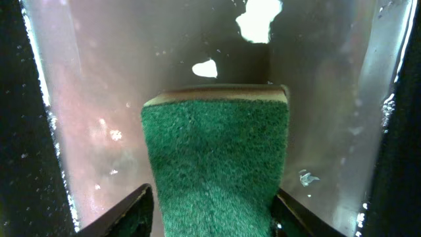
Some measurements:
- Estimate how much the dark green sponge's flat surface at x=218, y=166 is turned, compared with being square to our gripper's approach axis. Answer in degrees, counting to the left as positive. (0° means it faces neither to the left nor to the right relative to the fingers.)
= 7
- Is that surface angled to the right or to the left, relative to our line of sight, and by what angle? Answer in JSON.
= {"direction": "left", "degrees": 5}
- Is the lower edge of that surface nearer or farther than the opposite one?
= Farther
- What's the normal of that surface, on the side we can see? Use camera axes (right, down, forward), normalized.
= x=-0.11, y=0.26, z=-0.96
